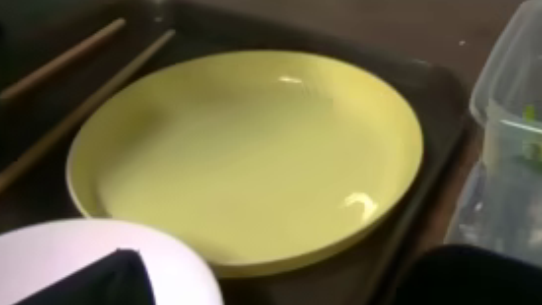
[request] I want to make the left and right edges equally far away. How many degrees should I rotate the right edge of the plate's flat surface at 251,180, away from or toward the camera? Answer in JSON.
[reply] {"turn": "away", "degrees": 8}
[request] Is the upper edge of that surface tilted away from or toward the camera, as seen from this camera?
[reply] away
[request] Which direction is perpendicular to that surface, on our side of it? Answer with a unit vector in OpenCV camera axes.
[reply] x=-0.07, y=-0.77, z=-0.63
